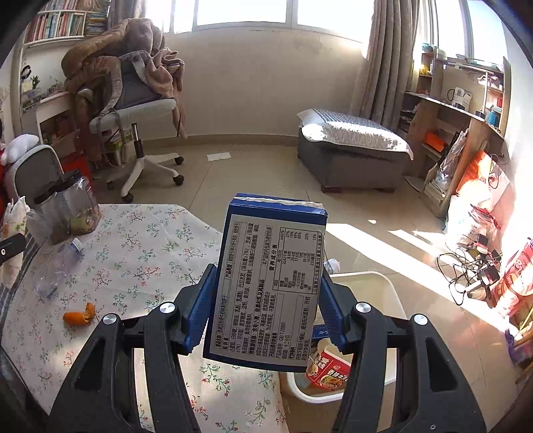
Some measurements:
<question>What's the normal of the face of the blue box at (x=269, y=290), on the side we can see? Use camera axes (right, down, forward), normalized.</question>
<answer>[0.00, -0.32, -0.95]</answer>
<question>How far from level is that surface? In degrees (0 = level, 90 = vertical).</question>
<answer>33 degrees</answer>
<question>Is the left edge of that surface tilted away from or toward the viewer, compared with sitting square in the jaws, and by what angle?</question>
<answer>0 degrees</answer>
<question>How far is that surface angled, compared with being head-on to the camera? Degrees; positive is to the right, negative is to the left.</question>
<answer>1</answer>
